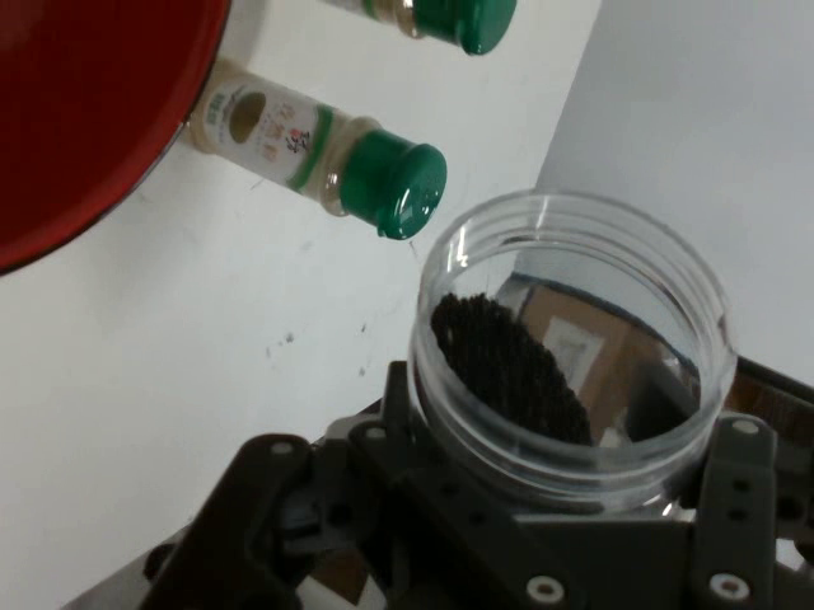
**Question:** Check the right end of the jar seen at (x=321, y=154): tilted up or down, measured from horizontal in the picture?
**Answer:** down

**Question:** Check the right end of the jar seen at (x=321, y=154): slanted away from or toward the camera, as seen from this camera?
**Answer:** toward

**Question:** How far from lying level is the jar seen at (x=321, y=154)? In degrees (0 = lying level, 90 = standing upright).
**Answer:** 89 degrees

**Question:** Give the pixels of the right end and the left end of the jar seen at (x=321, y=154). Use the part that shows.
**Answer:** (x=438, y=204) and (x=197, y=99)

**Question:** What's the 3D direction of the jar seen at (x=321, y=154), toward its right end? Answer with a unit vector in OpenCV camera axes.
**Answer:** (0.84, 0.42, -0.34)

